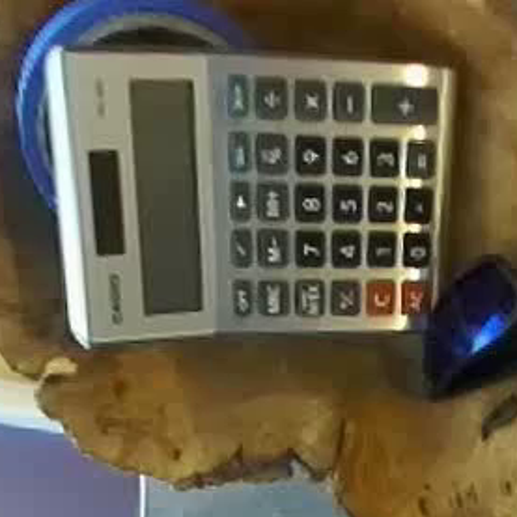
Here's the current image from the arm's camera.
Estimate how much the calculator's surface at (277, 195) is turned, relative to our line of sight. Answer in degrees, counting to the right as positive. 13
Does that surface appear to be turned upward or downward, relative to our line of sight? down
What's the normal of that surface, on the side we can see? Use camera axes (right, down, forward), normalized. x=0.21, y=0.25, z=-0.95
